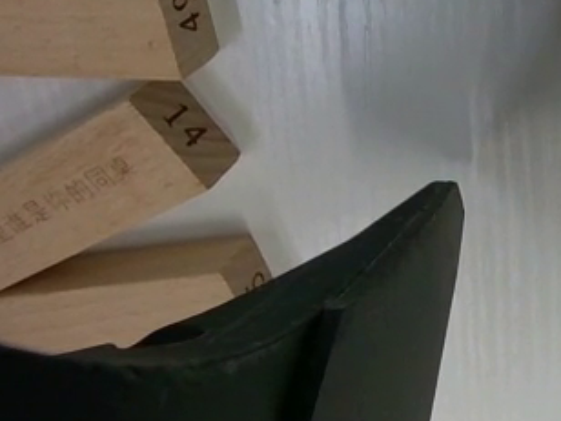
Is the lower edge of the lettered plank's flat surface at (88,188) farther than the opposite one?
yes

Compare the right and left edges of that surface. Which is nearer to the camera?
right

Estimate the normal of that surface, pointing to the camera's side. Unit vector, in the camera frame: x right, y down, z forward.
[-0.40, 0.57, -0.72]

